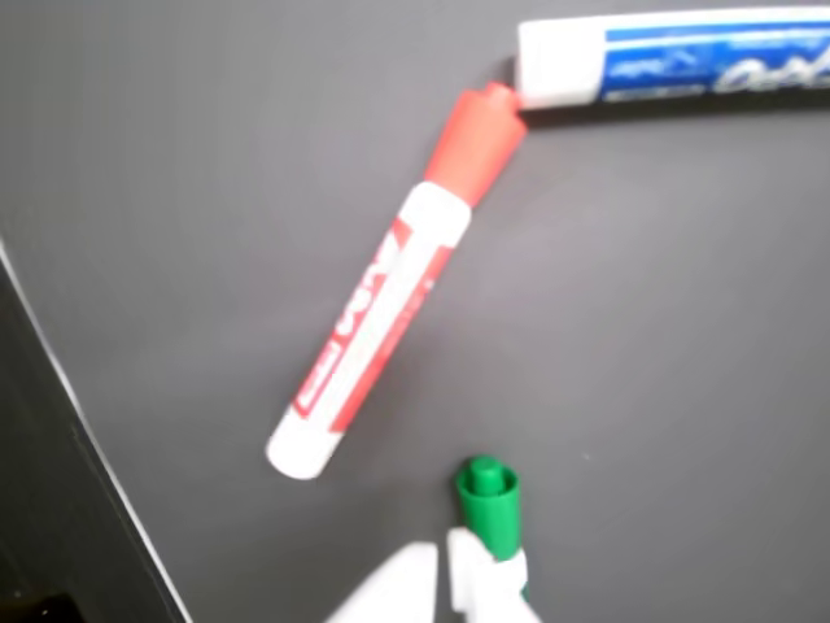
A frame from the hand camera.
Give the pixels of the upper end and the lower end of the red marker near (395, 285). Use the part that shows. (506, 87) and (288, 475)
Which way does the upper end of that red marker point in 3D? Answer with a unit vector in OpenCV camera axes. [0.49, -0.86, -0.15]
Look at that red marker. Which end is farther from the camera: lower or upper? the lower end
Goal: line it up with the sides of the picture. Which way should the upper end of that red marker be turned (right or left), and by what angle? turn it 29 deg left
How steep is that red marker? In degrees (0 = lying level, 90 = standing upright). 4 deg
